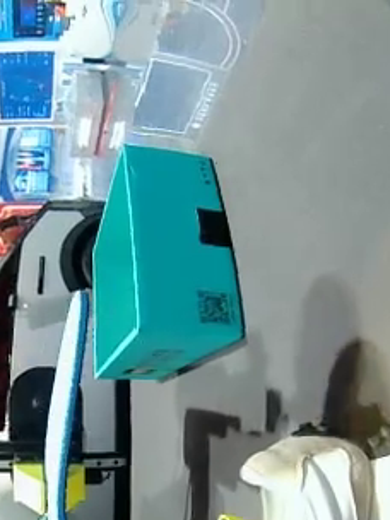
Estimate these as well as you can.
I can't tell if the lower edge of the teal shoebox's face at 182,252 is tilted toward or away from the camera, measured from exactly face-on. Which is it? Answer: toward
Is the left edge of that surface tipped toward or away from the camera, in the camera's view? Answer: toward
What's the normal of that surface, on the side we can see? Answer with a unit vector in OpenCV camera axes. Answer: [0.40, -0.44, -0.80]
